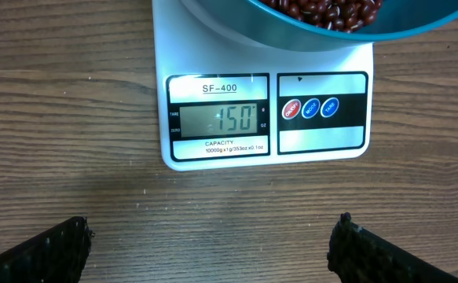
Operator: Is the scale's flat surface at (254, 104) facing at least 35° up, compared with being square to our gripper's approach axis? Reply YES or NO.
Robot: NO
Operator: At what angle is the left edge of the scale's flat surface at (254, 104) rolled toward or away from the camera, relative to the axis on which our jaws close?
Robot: toward by 8°
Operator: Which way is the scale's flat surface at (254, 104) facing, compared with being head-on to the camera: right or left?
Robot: right
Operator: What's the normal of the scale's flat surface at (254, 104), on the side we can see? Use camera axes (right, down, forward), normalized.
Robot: (0.19, 0.11, -0.97)
